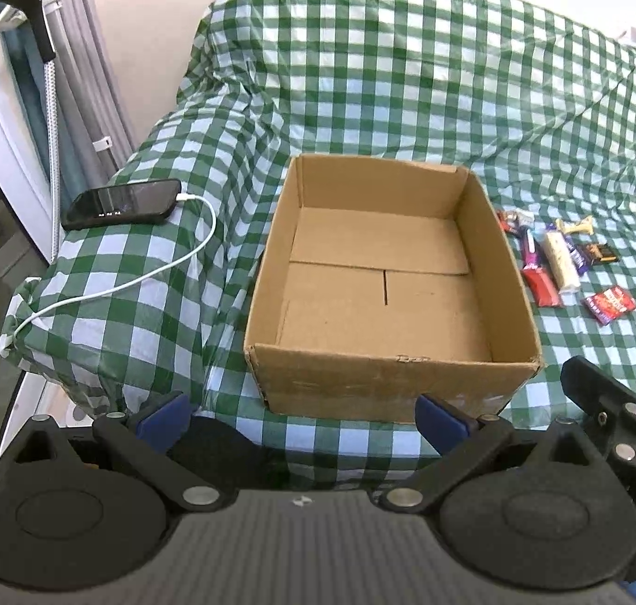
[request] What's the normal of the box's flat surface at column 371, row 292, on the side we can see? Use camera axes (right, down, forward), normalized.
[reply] x=-0.01, y=-0.61, z=-0.79
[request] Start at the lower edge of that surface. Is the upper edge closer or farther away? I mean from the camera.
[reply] farther away
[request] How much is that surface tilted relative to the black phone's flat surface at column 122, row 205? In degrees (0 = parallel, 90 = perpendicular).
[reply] 5 deg
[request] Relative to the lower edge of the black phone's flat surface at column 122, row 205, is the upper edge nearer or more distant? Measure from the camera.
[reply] more distant
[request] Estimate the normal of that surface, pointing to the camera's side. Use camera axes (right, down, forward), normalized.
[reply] x=0.07, y=-0.61, z=-0.79
